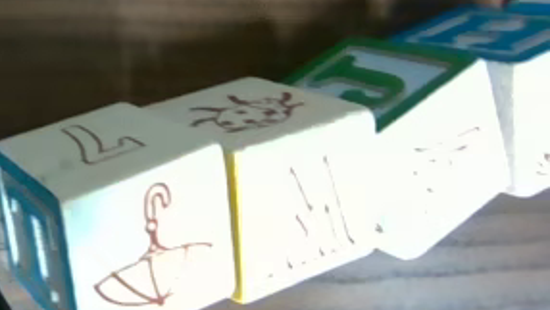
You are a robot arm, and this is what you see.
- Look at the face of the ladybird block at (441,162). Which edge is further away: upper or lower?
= lower
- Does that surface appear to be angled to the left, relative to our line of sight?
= no
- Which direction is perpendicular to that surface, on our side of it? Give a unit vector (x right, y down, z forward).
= (0.71, 0.24, -0.67)
